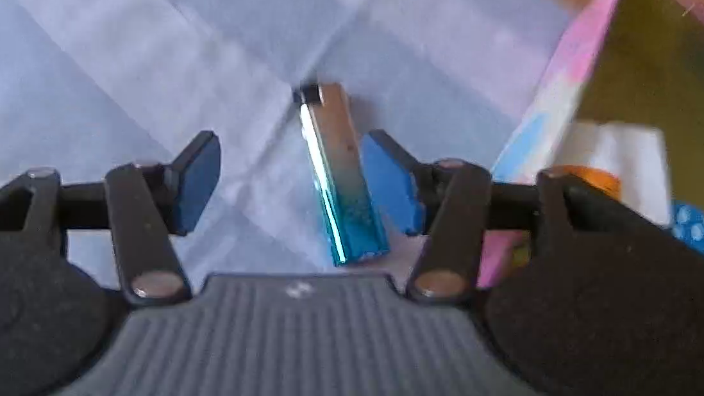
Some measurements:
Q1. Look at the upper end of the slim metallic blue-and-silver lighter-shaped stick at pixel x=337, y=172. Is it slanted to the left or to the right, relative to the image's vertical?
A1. Left

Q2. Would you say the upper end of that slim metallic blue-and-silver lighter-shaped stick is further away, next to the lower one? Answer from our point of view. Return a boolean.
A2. True

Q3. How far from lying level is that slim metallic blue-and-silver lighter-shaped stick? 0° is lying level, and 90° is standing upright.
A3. 0 degrees

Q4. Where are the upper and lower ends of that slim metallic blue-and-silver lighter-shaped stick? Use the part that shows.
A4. x=317, y=80 and x=357, y=263

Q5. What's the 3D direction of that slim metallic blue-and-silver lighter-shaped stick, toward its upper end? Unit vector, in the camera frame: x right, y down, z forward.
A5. [-0.22, -0.96, 0.18]

